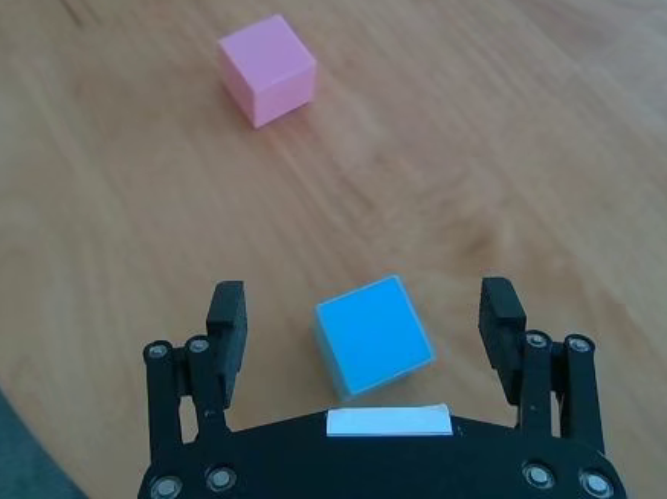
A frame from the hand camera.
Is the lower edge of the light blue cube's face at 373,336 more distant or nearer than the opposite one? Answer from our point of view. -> nearer
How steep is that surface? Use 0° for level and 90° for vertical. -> 1°
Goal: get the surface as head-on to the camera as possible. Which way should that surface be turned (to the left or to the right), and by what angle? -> turn it left by 8°
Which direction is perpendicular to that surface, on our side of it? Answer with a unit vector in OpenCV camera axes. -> [0.08, -0.33, -0.94]
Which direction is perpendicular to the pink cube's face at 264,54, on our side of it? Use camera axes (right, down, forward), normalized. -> [0.09, -0.29, -0.95]
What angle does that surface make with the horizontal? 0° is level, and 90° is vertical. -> 2°
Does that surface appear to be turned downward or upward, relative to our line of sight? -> up
